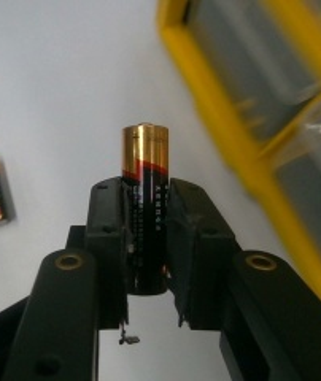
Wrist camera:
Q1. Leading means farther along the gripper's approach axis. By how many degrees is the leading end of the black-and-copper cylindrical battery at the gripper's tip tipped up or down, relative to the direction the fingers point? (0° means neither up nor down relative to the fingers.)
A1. 71 degrees up.

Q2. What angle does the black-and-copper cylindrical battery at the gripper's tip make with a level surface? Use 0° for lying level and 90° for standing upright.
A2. 16 degrees.

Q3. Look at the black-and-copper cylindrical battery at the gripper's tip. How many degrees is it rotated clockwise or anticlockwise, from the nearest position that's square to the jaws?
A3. 1 degree anticlockwise.

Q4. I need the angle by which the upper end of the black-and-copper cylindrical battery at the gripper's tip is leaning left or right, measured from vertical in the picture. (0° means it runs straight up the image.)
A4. 1 degree left.

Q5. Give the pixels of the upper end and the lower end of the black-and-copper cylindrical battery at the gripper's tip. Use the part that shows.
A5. 145,124 and 147,294

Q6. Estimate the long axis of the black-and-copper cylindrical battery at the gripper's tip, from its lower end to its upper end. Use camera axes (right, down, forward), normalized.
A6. (-0.02, -1.00, 0.02)

